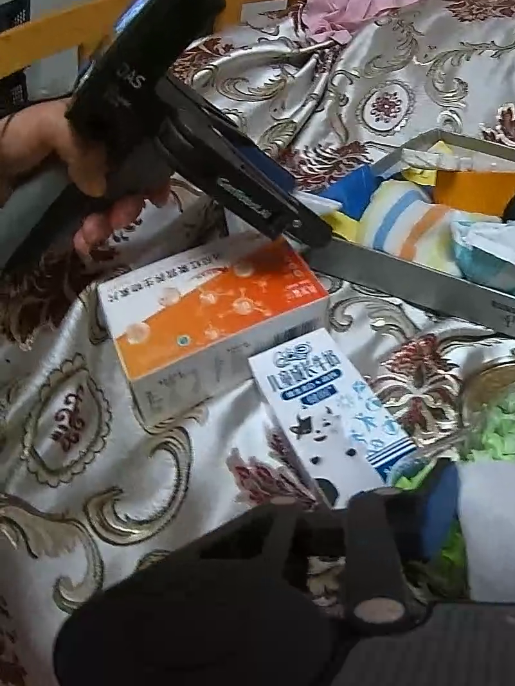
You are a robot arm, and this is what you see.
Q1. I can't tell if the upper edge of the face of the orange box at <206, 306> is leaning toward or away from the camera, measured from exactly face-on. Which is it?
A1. Away.

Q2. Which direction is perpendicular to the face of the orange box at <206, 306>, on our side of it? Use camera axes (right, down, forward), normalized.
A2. [-0.01, -0.63, -0.78]

